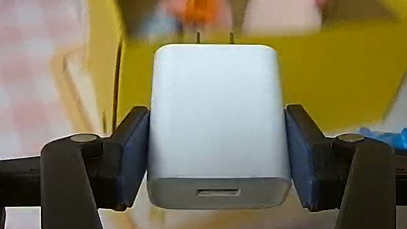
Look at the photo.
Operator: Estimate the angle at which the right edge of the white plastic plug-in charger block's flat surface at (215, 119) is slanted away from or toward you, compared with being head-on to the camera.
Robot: toward me by 1°
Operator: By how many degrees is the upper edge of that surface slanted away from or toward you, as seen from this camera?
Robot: away from me by 28°
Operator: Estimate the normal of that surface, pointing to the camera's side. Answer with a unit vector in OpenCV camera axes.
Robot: [-0.03, -0.49, -0.87]
